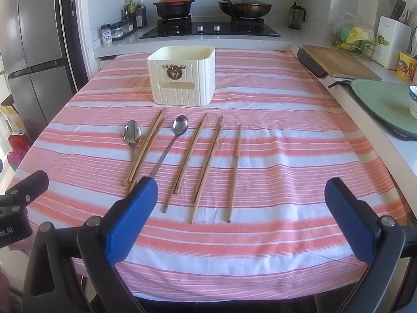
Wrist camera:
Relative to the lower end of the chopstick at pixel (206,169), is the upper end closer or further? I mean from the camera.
Further
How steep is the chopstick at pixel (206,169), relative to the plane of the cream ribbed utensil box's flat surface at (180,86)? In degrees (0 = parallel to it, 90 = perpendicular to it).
87°
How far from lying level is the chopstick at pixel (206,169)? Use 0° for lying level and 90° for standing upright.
1°
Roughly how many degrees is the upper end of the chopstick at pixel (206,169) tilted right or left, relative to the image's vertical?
Right by 16°
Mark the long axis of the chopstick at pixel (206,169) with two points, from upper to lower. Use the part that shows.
(222,116) and (191,223)
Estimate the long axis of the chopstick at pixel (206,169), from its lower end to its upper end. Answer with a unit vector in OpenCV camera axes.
[0.22, -0.70, 0.68]
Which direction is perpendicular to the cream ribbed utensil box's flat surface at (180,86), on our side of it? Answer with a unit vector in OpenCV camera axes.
[-0.17, 0.72, -0.68]
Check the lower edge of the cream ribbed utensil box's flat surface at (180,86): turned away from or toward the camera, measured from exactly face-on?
Away
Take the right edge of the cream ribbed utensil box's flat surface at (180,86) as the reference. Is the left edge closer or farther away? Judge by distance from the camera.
Farther away
